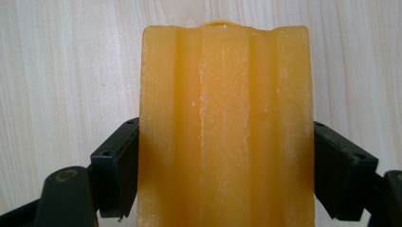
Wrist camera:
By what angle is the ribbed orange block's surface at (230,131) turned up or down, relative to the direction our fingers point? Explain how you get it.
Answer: Normal (right, down, forward): x=-0.03, y=-0.06, z=-1.00
Fingers: x=-0.01, y=-0.30, z=0.96
Result: 21° up.
